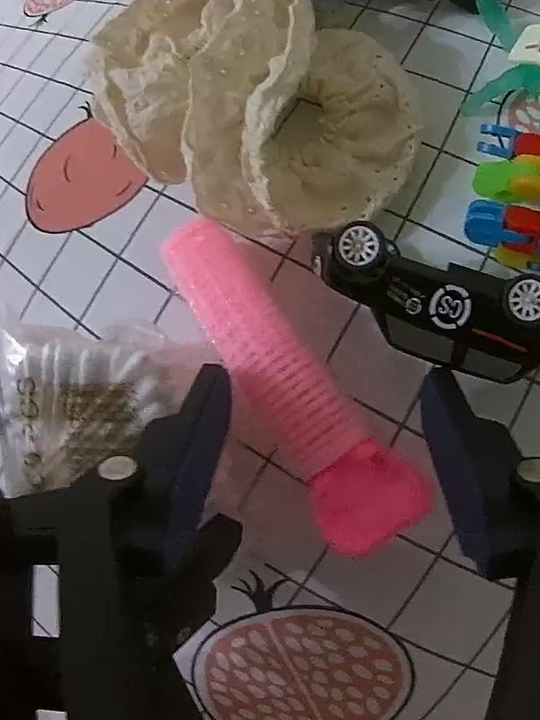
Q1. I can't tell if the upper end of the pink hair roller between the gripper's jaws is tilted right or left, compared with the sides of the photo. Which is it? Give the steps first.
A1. Ends: upper 184,224; lower 392,540
Result: left

